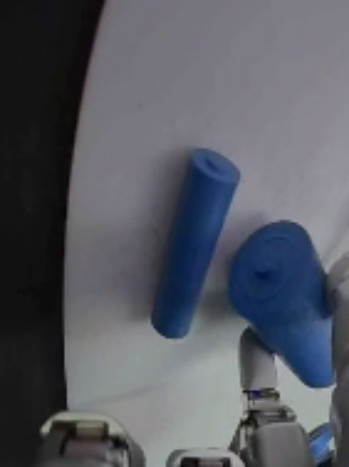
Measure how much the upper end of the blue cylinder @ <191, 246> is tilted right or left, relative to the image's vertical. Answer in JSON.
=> {"direction": "right", "degrees": 16}
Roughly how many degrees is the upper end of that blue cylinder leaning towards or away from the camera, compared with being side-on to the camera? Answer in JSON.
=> {"direction": "towards", "degrees": 36}
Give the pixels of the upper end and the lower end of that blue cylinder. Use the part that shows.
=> <220, 155> and <168, 337>
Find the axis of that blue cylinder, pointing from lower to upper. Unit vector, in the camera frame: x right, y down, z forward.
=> (0.24, -0.80, -0.55)
